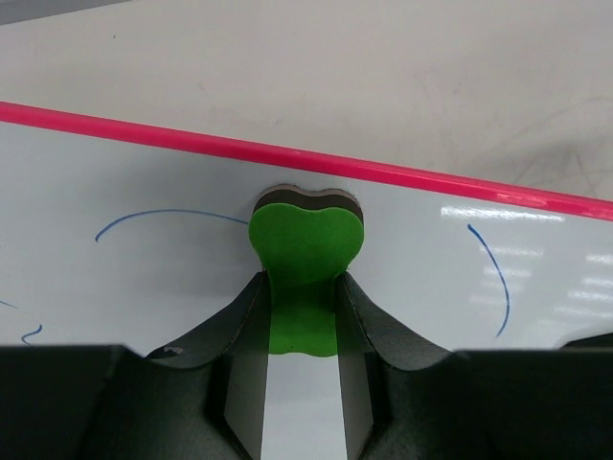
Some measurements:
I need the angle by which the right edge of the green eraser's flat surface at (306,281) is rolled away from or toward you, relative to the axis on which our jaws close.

0°.

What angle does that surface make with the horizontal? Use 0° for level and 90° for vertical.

32°.

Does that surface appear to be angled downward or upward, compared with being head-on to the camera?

Down.

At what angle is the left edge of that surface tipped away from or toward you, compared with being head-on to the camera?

0°.

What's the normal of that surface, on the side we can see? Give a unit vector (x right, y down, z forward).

[0.00, 0.44, -0.90]

